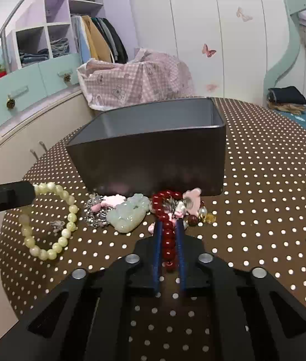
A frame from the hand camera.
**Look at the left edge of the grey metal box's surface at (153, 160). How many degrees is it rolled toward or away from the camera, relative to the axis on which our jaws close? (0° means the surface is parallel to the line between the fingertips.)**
6° away

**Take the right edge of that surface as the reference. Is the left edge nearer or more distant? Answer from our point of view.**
more distant

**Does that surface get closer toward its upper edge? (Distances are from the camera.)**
yes

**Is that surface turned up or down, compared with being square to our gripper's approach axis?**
down

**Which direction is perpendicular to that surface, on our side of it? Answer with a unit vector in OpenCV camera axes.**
x=-0.16, y=0.64, z=-0.75

